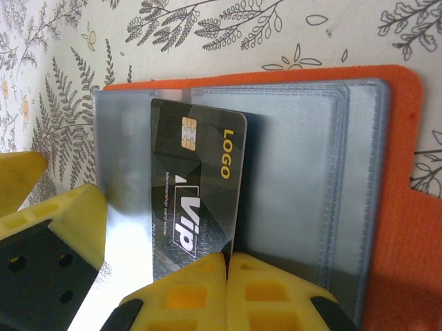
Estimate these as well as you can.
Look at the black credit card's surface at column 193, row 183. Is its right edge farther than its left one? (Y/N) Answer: N
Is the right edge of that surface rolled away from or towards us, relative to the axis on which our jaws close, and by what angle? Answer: towards by 41°
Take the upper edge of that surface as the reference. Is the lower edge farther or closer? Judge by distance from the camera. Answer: farther
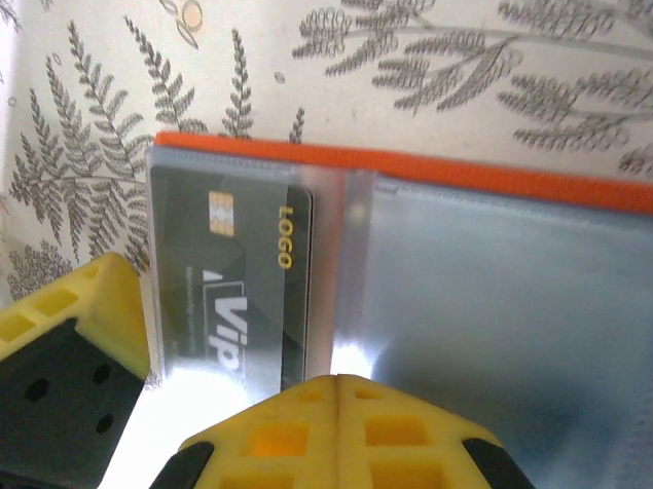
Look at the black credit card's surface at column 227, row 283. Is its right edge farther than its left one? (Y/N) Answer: N
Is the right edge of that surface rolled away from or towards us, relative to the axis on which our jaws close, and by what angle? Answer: towards by 30°
